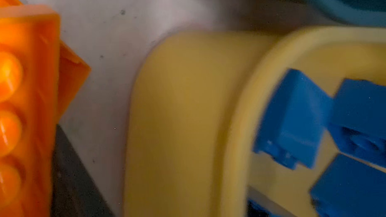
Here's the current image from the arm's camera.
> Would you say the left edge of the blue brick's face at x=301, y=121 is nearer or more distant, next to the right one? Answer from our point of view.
Nearer
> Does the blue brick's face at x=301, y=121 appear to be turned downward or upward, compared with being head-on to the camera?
Down
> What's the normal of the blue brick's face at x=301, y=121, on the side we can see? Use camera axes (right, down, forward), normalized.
[0.72, 0.28, -0.63]
